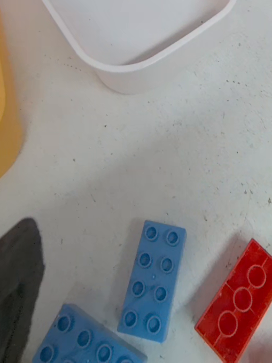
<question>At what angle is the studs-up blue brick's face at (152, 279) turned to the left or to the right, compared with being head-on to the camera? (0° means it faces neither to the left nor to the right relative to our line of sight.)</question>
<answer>8 degrees to the left.</answer>
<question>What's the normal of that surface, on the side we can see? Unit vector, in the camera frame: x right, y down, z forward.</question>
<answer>x=-0.18, y=-0.27, z=-0.95</answer>
